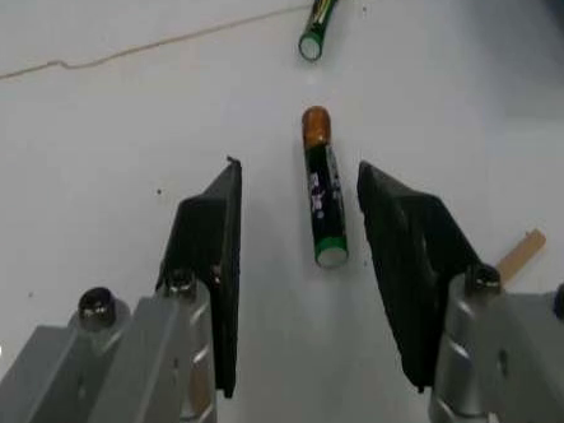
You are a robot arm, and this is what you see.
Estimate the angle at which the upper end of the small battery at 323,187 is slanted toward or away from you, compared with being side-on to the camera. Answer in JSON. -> {"direction": "away", "degrees": 37}
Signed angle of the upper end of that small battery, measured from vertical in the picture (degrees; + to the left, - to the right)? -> 7
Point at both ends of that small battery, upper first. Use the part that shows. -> 313,107 and 333,267
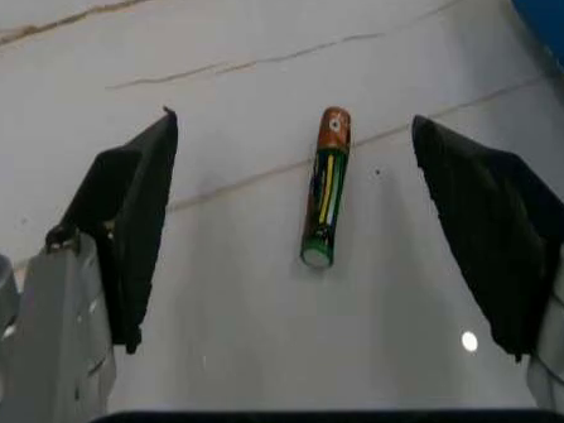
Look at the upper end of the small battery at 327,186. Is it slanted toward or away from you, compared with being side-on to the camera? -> away
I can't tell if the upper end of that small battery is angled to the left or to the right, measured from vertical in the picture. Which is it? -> right
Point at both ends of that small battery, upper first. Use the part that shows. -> 340,107 and 313,267
